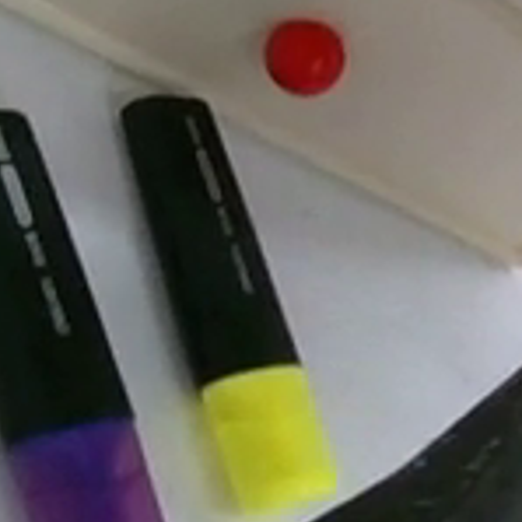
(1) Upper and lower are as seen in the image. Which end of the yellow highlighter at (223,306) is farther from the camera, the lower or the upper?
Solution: Upper
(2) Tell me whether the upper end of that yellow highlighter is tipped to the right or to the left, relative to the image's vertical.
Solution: Left
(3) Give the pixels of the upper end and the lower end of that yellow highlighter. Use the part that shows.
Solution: (157,95) and (290,513)
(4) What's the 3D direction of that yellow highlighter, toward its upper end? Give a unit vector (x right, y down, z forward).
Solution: (-0.29, -0.92, 0.27)
